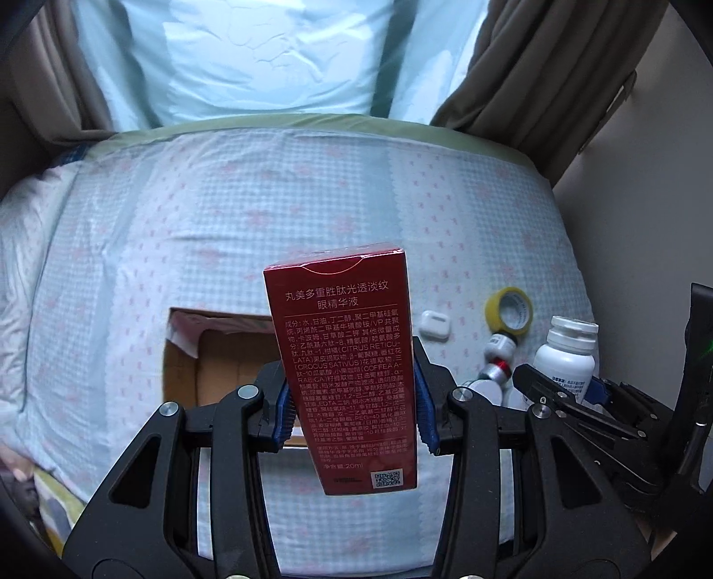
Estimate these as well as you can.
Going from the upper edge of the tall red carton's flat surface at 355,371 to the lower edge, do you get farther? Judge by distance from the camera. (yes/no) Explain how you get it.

Normal (right, down, forward): [0.00, 0.18, -0.98]
Result: yes

